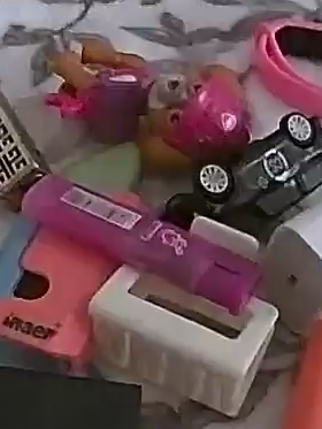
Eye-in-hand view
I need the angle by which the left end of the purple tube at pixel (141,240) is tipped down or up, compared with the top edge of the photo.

25° up

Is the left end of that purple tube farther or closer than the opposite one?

Farther

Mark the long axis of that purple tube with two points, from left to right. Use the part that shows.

(27,189) and (254,294)

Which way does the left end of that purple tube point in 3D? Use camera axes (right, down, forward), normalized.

x=-0.86, y=-0.38, z=0.34

